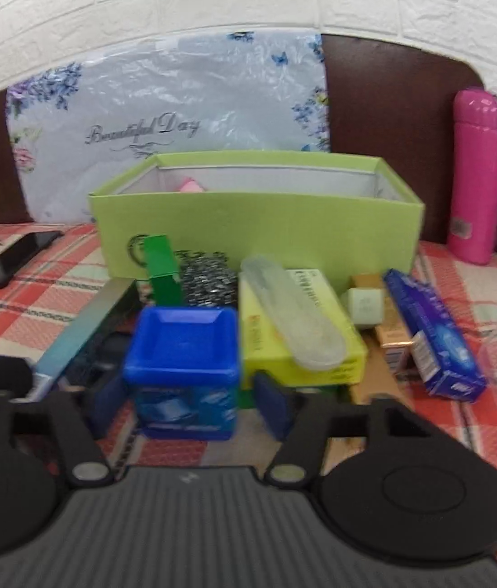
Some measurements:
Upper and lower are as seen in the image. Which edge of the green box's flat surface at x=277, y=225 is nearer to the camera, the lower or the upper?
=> Upper.
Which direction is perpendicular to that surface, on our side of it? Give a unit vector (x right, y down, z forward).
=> (-0.15, 0.58, -0.80)
